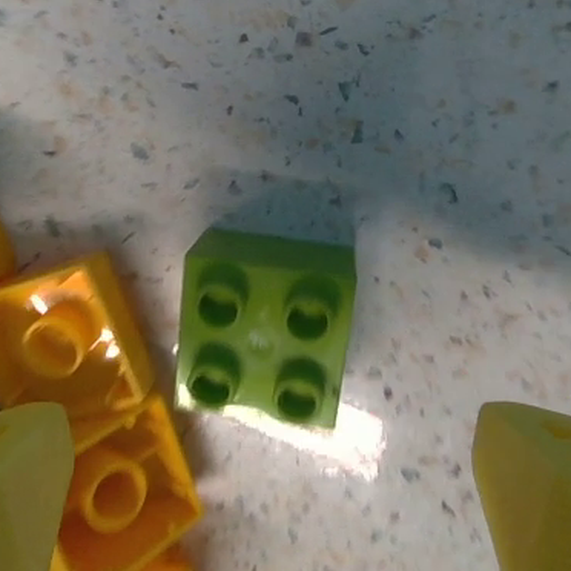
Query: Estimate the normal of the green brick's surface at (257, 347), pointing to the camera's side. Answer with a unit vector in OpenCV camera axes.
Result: [-0.09, 0.32, -0.94]
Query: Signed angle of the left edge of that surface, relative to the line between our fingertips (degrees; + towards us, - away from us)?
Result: -7
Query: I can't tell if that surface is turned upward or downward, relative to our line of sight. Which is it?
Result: down
